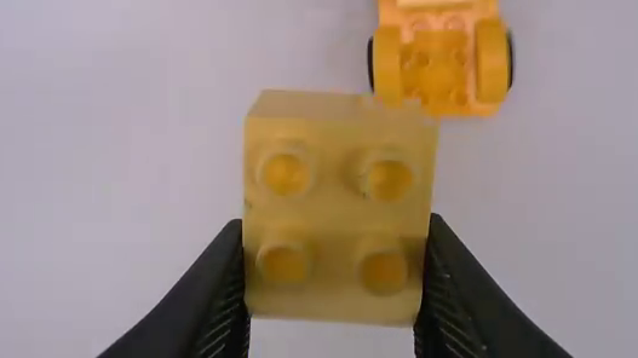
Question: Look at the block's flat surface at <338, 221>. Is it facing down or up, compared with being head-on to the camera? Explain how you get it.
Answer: Normal (right, down, forward): (-0.06, 0.39, -0.92)
Result: Down

